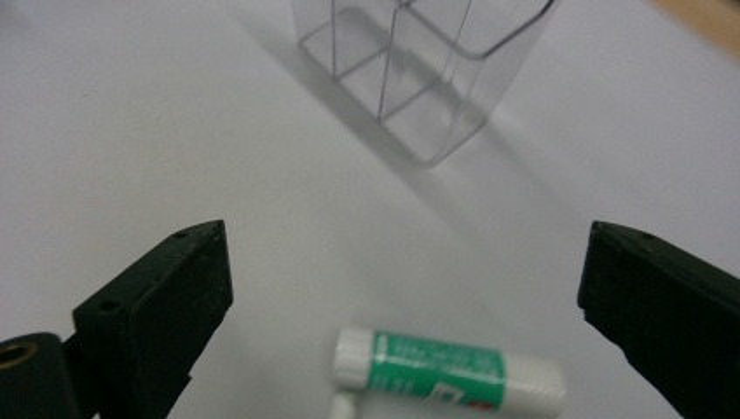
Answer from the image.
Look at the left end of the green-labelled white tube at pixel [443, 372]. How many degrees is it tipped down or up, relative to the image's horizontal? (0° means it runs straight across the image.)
Up by 9 degrees
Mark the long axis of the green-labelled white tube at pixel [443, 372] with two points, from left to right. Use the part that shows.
[335, 355] and [564, 390]
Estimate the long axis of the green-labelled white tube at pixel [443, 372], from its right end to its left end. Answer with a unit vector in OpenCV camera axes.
[-0.99, -0.16, -0.01]
